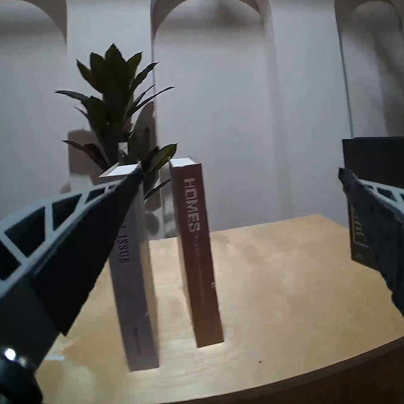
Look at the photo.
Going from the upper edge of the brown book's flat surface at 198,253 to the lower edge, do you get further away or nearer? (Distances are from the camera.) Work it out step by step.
Normal (right, down, forward): x=0.14, y=0.22, z=-0.97
Result: further away
